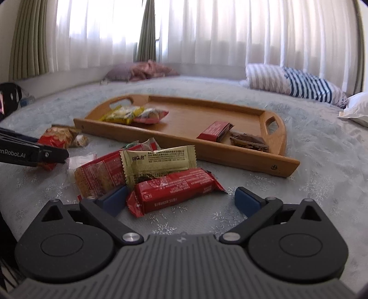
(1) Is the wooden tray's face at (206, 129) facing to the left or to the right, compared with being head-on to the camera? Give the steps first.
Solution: Normal (right, down, forward): x=0.08, y=-0.91, z=-0.40
Result: right
